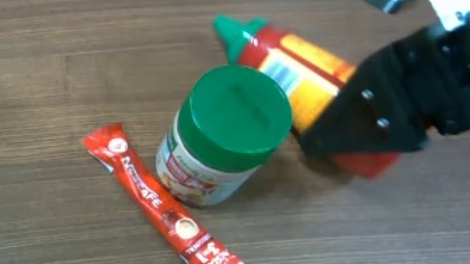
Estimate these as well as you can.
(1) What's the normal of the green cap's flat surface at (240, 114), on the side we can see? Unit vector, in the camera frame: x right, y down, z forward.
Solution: [0.35, -0.49, -0.79]
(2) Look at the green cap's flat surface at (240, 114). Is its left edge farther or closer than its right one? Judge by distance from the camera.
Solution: Closer
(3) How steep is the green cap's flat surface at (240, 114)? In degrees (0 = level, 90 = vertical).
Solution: 2°
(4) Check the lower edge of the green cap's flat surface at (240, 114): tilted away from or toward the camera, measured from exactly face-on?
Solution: Toward the camera
